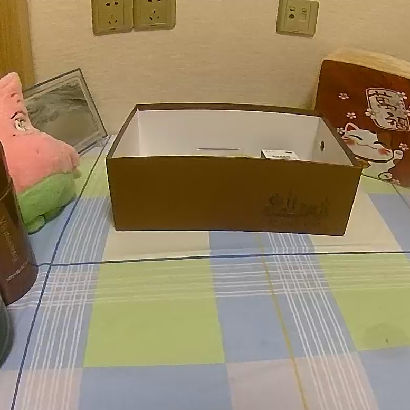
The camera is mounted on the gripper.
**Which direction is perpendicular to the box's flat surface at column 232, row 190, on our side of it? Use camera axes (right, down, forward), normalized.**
(-0.01, 0.55, -0.84)

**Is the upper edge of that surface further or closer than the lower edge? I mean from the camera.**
Closer.

